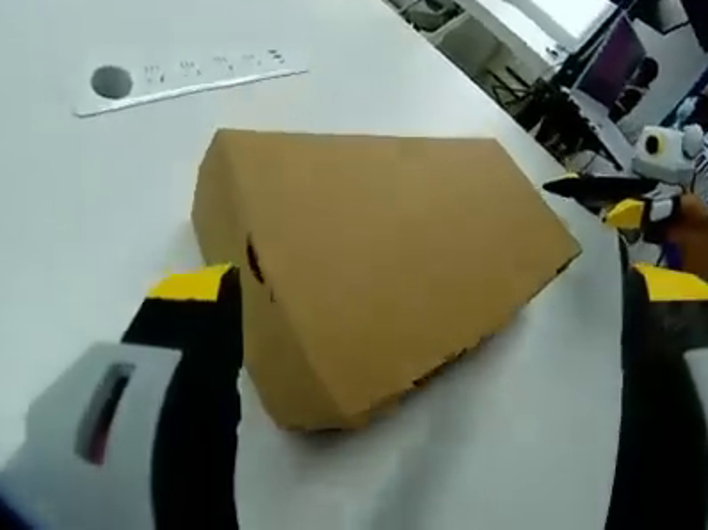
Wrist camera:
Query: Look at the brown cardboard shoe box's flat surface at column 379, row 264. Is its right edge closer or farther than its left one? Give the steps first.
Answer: Normal (right, down, forward): x=0.48, y=-0.44, z=-0.76
Result: farther
